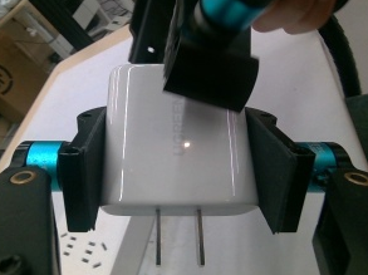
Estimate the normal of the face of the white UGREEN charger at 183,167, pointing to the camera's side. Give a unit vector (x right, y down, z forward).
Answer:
[0.10, -0.29, -0.95]
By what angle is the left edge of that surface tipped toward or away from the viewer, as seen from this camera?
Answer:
Toward by 6 degrees.
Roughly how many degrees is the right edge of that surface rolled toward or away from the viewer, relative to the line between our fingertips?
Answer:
Toward by 1 degree.
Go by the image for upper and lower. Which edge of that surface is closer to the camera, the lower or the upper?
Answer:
Lower.
